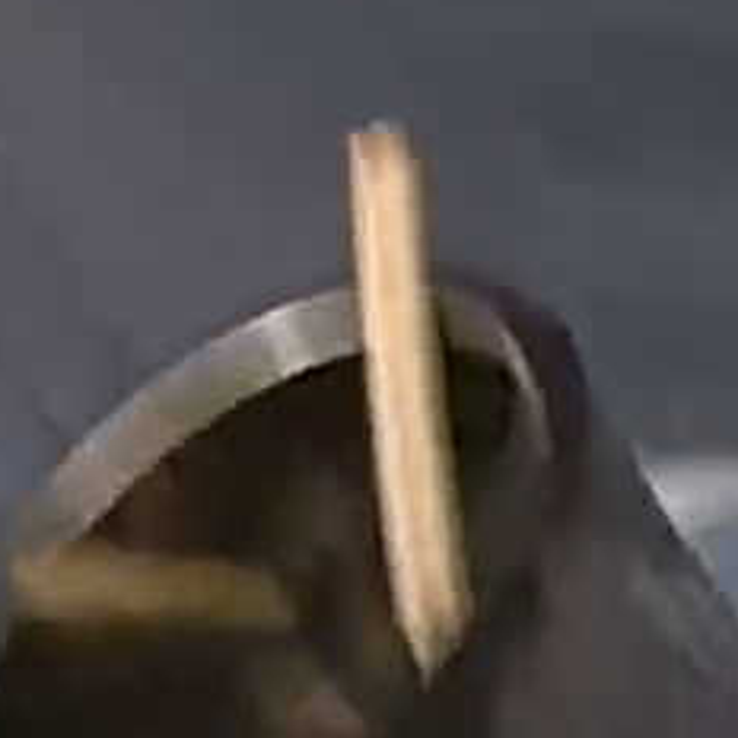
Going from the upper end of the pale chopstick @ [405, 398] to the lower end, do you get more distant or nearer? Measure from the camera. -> more distant
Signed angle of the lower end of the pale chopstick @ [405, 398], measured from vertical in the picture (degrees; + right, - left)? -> 7
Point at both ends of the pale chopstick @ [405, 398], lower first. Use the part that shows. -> [444, 670] and [378, 125]
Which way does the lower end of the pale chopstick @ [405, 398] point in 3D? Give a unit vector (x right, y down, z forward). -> [0.13, 0.98, 0.14]
